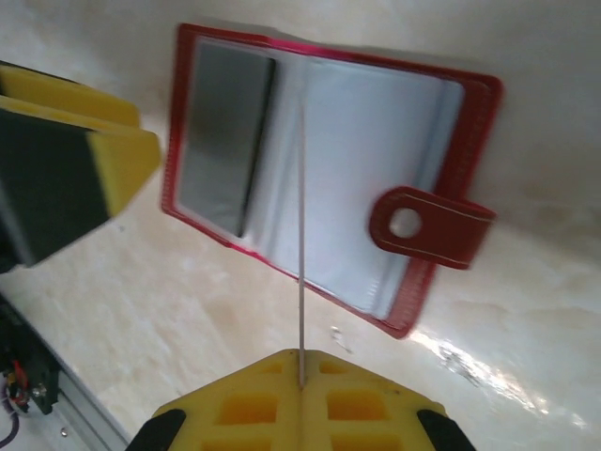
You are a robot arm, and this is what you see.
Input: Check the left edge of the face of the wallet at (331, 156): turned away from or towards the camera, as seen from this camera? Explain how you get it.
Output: Normal (right, down, forward): [-0.54, 0.14, -0.83]
Result: away
